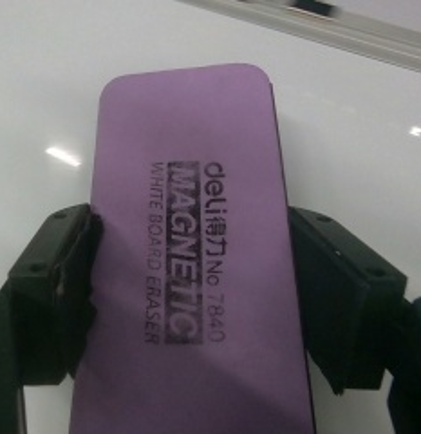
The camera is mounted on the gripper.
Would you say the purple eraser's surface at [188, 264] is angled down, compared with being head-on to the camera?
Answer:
no
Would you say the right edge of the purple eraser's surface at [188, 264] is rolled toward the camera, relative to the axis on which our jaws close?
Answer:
yes
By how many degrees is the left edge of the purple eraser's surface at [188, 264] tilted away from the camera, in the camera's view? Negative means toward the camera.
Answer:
4
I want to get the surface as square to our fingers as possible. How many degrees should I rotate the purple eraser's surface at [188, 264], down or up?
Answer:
turn it 37° down
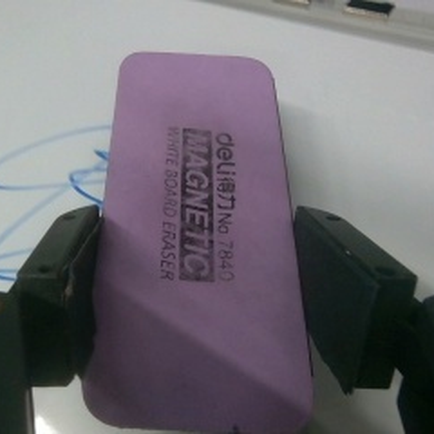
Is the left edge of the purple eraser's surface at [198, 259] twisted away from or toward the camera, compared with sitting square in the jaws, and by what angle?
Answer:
1° away from the camera
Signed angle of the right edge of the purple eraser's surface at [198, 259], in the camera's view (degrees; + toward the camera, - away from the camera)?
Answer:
-5
